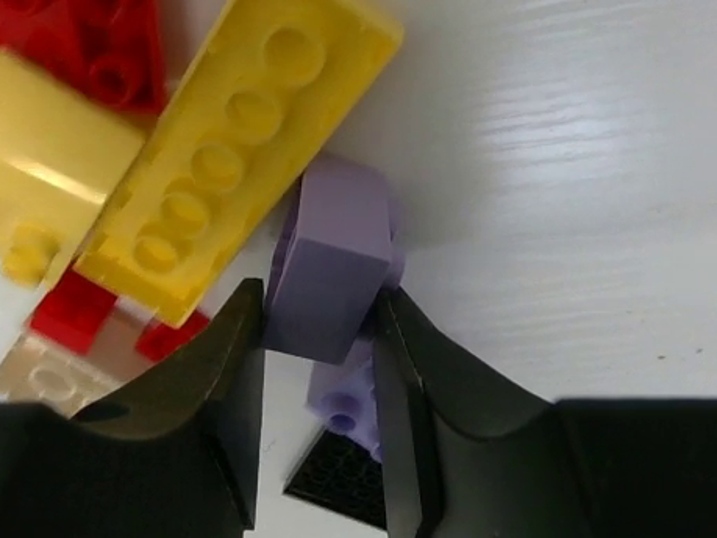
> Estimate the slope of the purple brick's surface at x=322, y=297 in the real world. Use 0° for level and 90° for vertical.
6 deg.
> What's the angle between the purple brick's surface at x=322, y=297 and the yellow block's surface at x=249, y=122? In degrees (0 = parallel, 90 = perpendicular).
4 deg.
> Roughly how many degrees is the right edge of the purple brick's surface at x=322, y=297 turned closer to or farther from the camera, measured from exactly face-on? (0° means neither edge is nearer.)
4 deg closer to the camera.
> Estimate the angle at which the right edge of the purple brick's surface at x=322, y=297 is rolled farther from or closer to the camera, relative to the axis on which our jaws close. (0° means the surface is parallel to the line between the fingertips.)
3 deg closer to the camera.
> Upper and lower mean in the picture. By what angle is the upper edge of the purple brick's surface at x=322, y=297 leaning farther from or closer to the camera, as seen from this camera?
44 deg closer to the camera.
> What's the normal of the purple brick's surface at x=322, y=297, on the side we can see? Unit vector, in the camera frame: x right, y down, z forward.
x=0.00, y=0.65, z=-0.76
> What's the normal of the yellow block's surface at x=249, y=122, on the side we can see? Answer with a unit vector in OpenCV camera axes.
x=-0.01, y=0.60, z=-0.80
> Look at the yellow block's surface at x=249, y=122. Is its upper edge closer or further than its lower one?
Closer.
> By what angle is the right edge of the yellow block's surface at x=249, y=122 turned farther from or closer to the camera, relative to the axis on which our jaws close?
3 deg closer to the camera.
